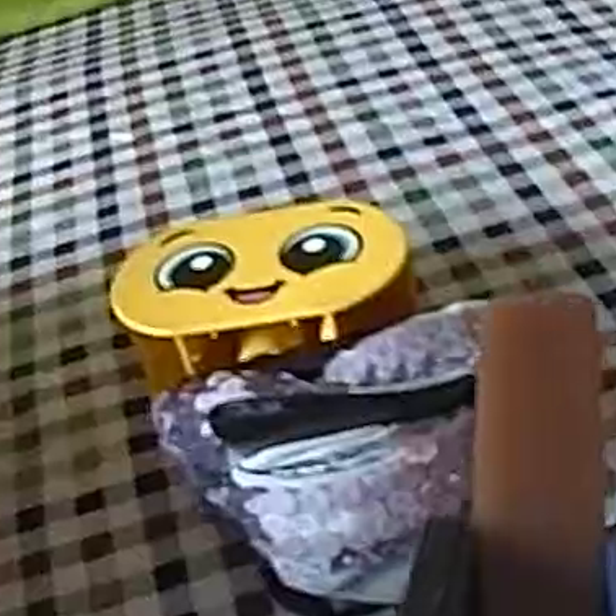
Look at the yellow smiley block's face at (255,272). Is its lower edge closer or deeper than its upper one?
closer

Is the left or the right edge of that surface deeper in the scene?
the left edge

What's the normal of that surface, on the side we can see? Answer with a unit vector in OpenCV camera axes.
[-0.19, -0.75, -0.63]

